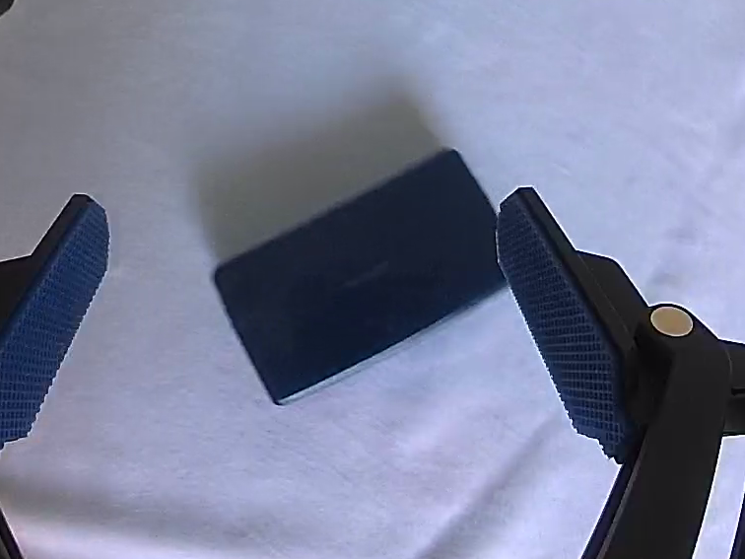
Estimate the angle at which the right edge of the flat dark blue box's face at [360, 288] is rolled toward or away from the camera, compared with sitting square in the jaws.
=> 8 deg toward
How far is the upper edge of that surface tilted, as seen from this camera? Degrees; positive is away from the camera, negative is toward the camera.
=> 4
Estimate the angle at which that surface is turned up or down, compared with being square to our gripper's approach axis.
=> 42 deg up
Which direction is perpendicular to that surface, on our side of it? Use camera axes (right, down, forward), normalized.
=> (-0.02, -0.08, -1.00)
